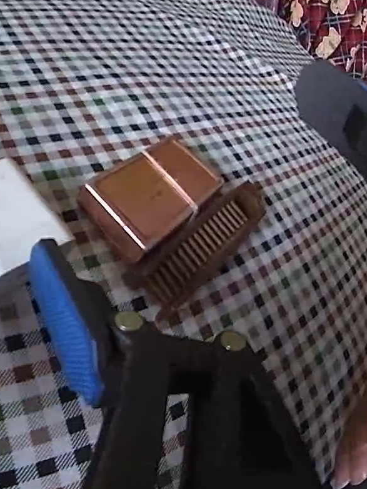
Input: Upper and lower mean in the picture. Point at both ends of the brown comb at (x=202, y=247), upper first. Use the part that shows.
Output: (x=258, y=185) and (x=141, y=304)
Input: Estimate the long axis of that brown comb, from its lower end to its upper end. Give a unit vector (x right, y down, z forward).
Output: x=0.54, y=-0.46, z=0.70
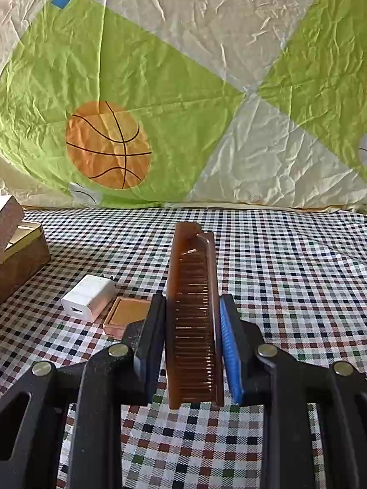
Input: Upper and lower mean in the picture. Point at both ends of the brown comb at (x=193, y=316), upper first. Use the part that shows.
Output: (x=193, y=222) and (x=193, y=408)
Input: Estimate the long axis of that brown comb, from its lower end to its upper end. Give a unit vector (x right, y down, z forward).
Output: x=0.02, y=-0.80, z=0.61
